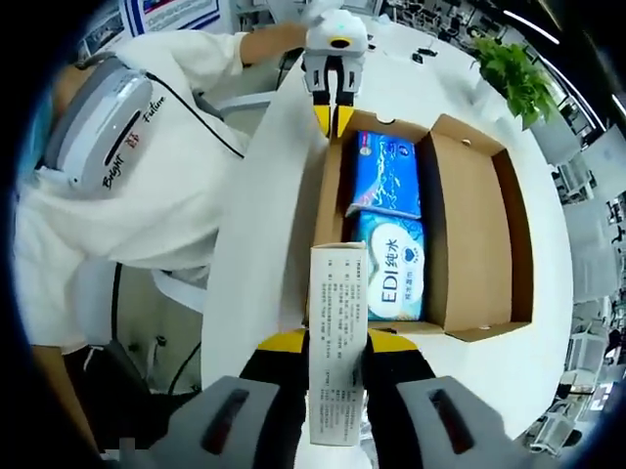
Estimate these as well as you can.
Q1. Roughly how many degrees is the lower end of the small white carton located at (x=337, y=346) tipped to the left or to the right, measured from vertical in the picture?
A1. left by 2 deg

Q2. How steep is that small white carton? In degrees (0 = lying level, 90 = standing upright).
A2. 2 deg

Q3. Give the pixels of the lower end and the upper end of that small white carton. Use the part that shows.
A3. (x=333, y=446) and (x=339, y=242)

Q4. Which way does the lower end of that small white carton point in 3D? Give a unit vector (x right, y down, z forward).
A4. (-0.04, 0.96, -0.26)

